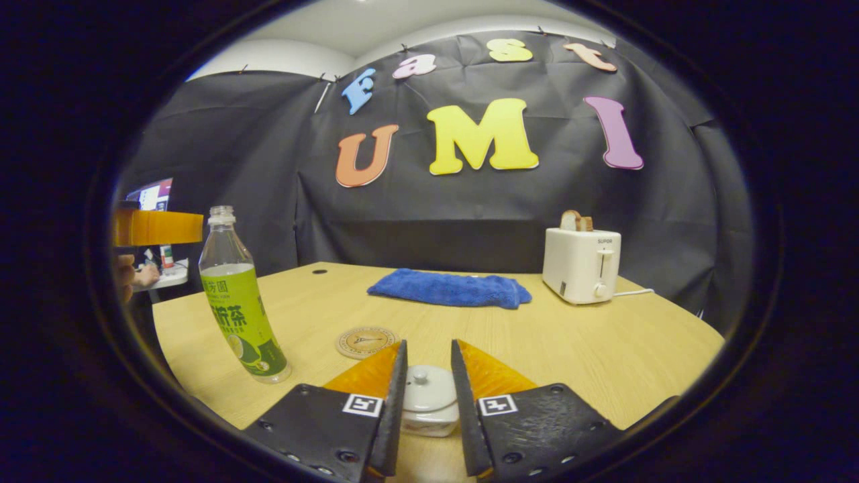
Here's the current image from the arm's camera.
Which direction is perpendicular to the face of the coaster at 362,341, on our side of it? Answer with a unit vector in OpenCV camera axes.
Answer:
[-0.04, -0.99, -0.09]
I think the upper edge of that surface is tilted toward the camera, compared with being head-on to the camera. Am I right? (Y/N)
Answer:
N
